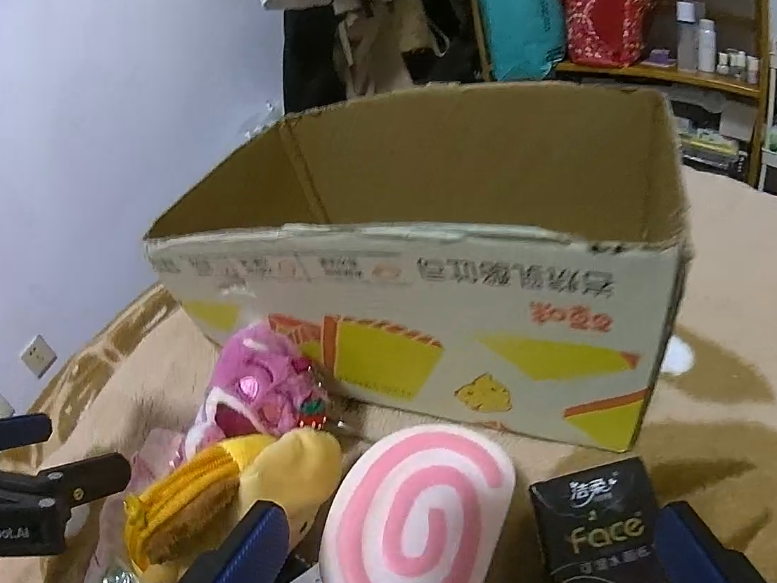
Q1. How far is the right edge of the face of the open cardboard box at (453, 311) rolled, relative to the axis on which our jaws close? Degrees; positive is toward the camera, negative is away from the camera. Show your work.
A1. Normal (right, down, forward): (-0.42, 0.69, -0.60)
Line between the fingertips: (0.98, -0.02, -0.19)
Result: 18

